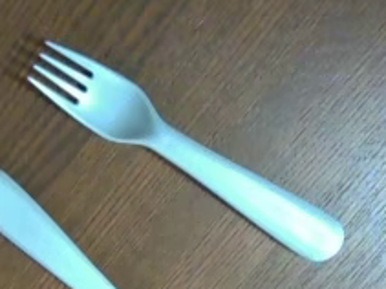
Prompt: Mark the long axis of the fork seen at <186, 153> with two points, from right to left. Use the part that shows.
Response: <338, 250> and <36, 59>

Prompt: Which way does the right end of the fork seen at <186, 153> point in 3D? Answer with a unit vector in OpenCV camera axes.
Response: x=0.82, y=0.53, z=0.22

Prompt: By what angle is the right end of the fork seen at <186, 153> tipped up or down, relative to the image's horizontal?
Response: down by 32°

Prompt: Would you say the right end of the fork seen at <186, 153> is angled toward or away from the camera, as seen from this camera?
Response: away from the camera

